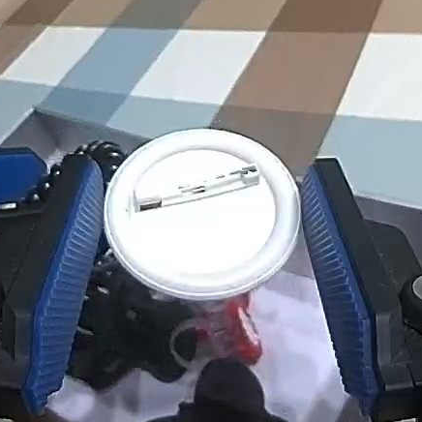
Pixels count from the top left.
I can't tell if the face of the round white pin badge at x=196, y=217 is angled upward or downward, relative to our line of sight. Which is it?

Up

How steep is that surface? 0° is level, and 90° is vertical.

23 deg

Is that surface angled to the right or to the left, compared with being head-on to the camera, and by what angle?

1 deg left

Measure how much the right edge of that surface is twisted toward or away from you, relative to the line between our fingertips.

1 deg toward

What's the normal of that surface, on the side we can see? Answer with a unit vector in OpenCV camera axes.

x=0.00, y=-0.42, z=-0.91

